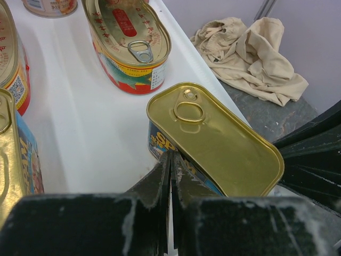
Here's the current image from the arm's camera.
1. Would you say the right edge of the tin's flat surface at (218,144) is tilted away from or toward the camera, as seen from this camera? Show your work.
Normal (right, down, forward): [0.09, -0.56, -0.83]
Result: Away from the camera.
